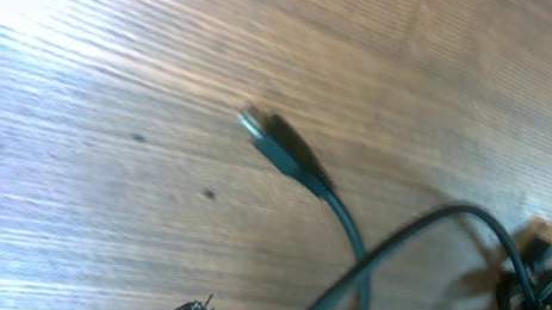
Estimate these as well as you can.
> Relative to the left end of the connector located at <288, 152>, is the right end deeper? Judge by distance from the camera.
yes
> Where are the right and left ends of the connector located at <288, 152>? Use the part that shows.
<329, 192> and <244, 108>
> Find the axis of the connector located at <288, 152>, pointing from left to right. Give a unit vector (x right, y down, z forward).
x=0.70, y=0.69, z=0.16
